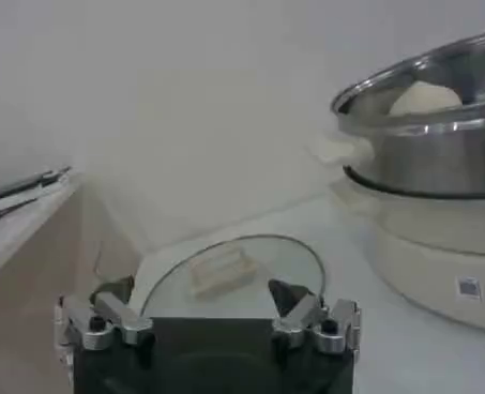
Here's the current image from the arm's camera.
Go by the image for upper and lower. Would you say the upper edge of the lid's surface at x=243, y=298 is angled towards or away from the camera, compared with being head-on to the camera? away from the camera
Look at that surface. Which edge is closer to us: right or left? the right edge
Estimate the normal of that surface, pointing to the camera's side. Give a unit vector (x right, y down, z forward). (-0.32, -0.86, -0.39)
